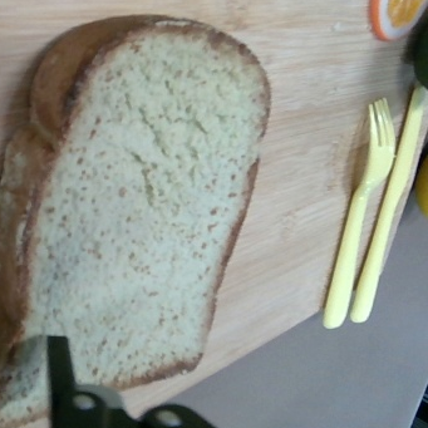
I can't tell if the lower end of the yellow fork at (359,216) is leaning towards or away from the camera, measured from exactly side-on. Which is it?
away
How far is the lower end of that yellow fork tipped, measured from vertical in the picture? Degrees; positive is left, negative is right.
16
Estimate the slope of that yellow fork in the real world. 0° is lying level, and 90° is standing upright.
3°
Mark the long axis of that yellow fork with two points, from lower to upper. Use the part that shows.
(327,328) and (392,100)
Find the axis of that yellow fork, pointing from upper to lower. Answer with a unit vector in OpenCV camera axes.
x=-0.10, y=0.85, z=0.52
